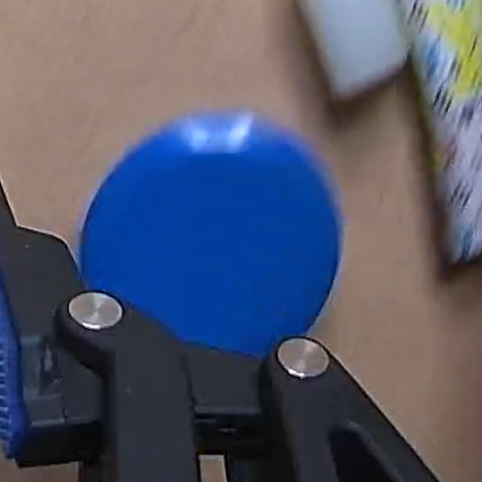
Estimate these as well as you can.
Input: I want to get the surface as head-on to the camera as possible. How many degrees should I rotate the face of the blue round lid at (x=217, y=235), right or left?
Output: Turn it 5 degrees left
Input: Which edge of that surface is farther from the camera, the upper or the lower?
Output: Lower
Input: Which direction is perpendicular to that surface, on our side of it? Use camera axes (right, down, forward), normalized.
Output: (0.12, 0.15, -0.98)
